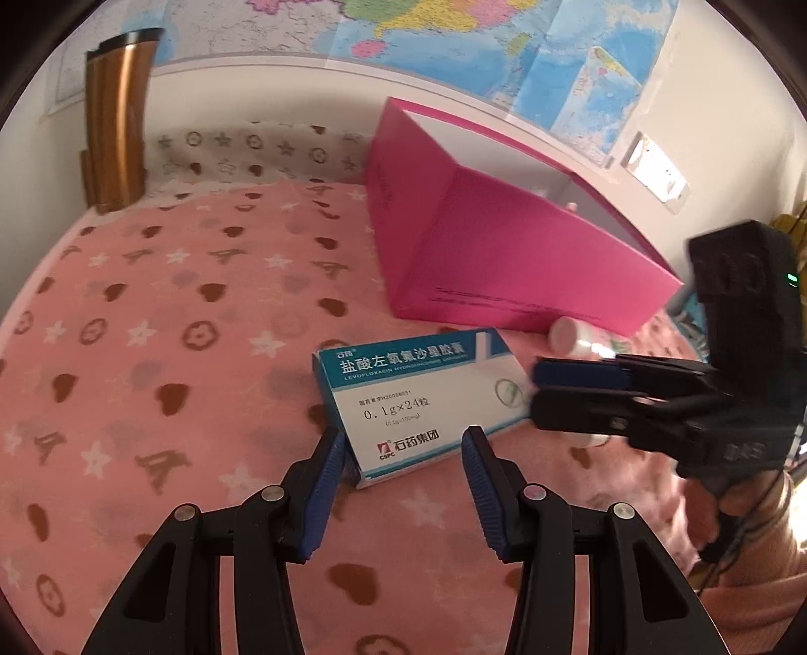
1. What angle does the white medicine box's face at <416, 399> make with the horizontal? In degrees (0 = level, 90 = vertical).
4 deg.
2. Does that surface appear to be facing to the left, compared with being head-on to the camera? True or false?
False.
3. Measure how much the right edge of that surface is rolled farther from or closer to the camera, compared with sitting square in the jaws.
18 deg farther.
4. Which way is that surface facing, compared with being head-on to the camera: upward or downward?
Up.
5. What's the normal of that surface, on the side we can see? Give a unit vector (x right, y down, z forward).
x=0.32, y=-0.62, z=-0.72
